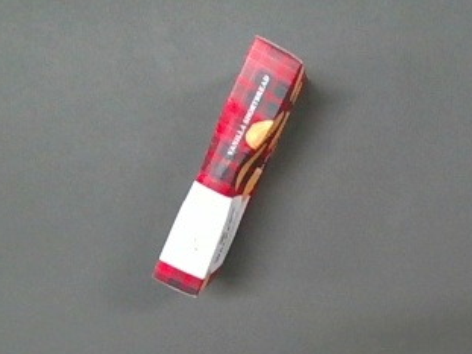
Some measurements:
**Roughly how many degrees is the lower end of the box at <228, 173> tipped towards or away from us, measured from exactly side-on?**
4° away from us

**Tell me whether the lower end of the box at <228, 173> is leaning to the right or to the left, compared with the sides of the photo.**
to the left

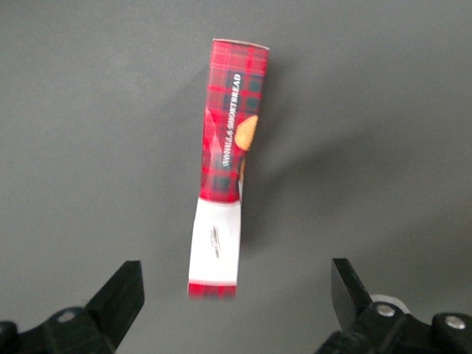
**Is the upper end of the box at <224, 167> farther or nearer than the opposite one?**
nearer

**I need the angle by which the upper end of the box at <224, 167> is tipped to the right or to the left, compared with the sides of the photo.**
7° to the right

